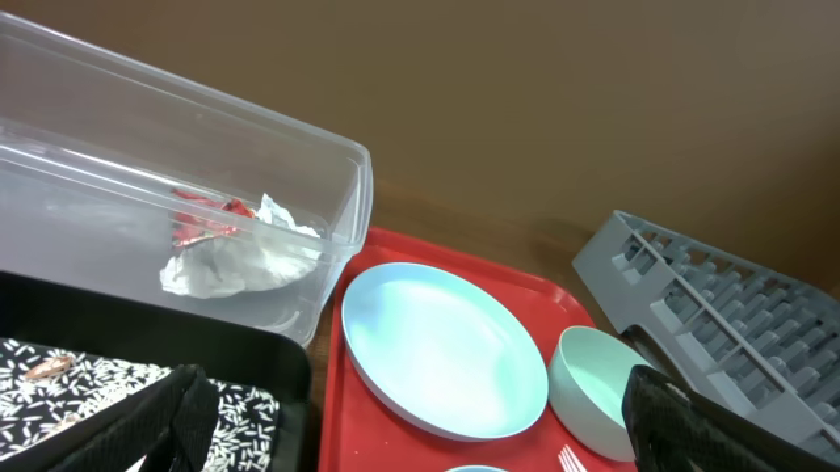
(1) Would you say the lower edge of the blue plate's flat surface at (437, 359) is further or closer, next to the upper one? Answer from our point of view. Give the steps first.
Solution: Normal (right, down, forward): x=0.39, y=-0.80, z=-0.46
Result: closer
